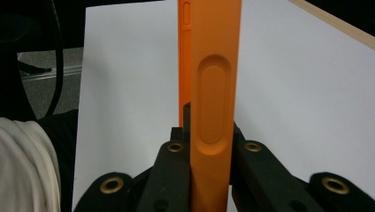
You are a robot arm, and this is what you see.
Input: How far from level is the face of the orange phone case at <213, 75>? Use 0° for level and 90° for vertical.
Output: 60 degrees
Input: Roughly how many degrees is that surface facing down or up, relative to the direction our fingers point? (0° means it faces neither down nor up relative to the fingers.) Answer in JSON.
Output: {"direction": "none", "degrees": 0}
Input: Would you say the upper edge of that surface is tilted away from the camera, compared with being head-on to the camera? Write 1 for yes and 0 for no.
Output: 0
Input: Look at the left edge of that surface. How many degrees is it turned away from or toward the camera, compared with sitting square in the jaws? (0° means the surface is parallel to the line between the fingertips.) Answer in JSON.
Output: {"direction": "away", "degrees": 1}
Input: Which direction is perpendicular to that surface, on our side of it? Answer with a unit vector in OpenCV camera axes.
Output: [-0.02, 0.32, -0.95]
